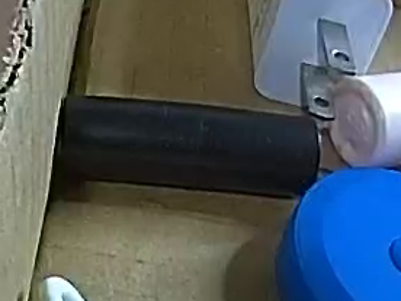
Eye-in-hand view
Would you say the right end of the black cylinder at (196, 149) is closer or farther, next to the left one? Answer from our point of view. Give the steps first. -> Ends: right (335, 165); left (56, 137)
Axis, left to right (right, down, forward): (0.97, 0.09, 0.23)
Result: farther
